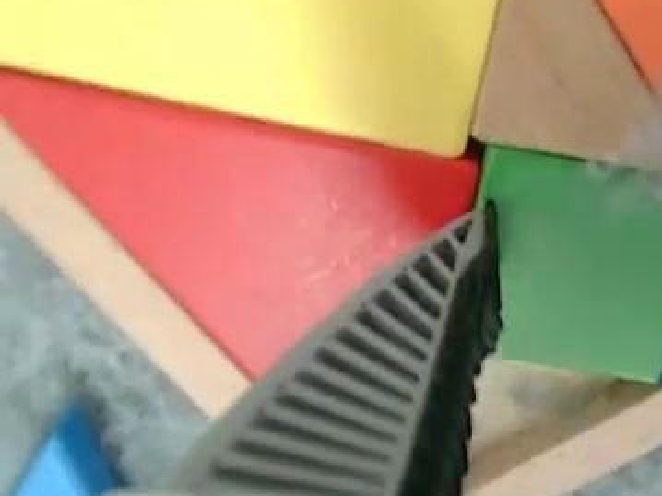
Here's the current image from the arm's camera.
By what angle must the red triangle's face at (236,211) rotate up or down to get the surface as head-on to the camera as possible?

Turn it up by 36°.

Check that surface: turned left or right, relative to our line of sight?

Left.

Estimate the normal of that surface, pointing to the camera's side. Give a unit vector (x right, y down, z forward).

(-0.26, 0.59, -0.77)

